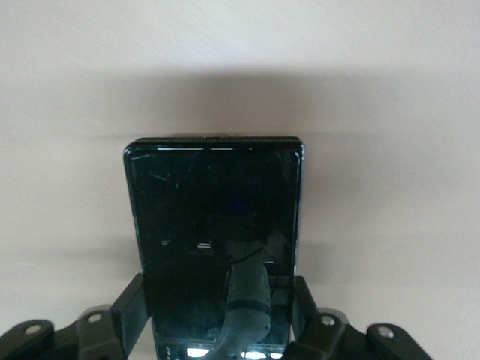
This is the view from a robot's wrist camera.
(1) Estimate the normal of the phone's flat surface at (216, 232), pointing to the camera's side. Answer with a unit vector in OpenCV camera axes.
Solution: (-0.04, 0.35, -0.93)
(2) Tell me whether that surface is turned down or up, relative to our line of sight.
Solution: down
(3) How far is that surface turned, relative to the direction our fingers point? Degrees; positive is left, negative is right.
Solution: 3
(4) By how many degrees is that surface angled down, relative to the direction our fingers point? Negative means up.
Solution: 14
